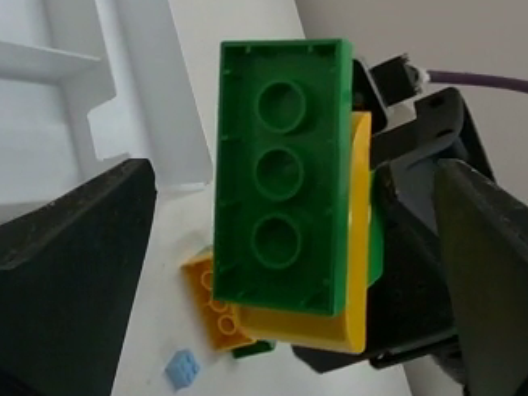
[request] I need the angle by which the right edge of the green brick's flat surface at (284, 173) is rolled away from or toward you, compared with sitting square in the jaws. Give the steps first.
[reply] Normal (right, down, forward): (-0.38, 0.09, -0.92)
Line between the fingertips: (0.99, 0.00, -0.10)
Result: 17 degrees toward me
